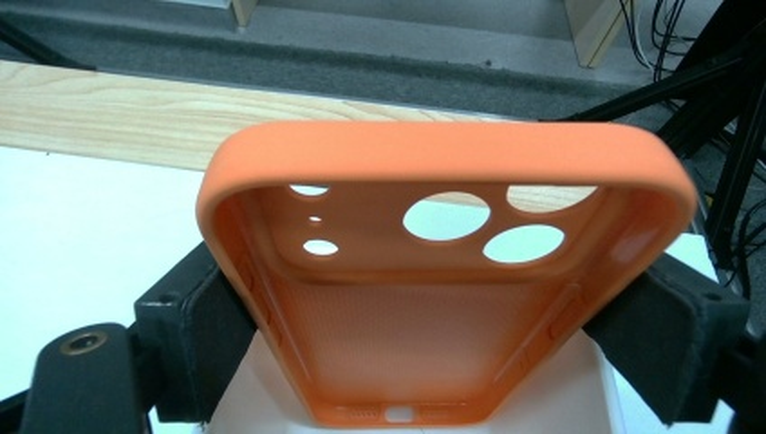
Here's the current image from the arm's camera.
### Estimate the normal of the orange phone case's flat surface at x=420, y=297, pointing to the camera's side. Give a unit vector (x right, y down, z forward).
x=0.00, y=0.72, z=-0.69

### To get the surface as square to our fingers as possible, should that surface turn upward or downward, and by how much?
Turn it 28 degrees upward.

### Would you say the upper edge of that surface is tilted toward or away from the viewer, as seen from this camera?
Toward the viewer.

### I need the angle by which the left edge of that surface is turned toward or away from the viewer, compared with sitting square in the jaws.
0 degrees.

